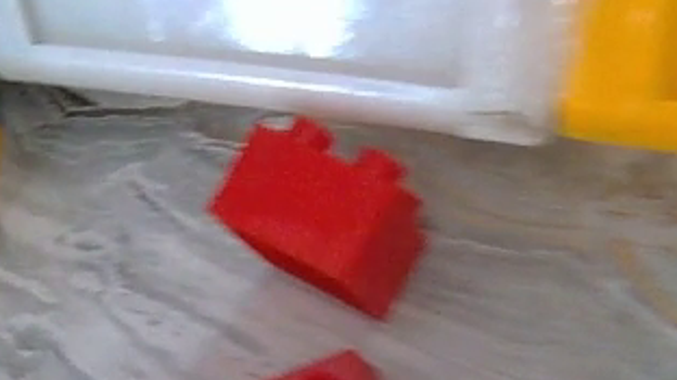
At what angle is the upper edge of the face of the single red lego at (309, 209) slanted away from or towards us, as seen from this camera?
away from us by 21°
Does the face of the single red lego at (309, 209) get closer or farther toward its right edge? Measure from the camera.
closer
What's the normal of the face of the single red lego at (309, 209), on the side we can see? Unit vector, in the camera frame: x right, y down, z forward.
[-0.28, -0.36, -0.89]
